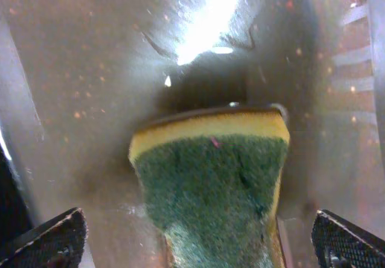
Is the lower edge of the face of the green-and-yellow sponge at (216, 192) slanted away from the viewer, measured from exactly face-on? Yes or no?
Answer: yes
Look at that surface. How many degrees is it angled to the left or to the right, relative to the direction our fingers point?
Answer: left by 3 degrees
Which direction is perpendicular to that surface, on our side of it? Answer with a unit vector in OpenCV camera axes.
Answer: x=-0.09, y=0.22, z=-0.97
